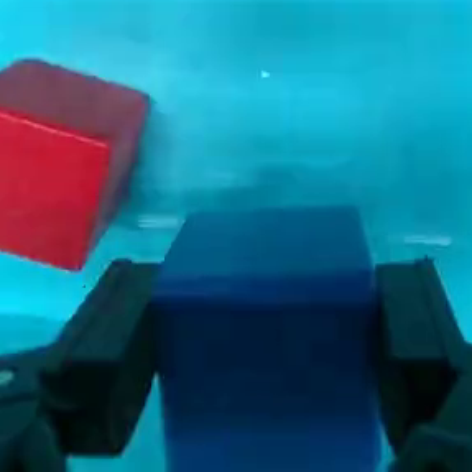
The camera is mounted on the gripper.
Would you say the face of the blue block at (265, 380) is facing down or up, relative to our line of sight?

Down.

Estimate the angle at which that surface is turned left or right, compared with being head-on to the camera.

4 degrees left.

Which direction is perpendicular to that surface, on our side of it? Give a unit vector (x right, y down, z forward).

[-0.11, 0.42, -0.90]

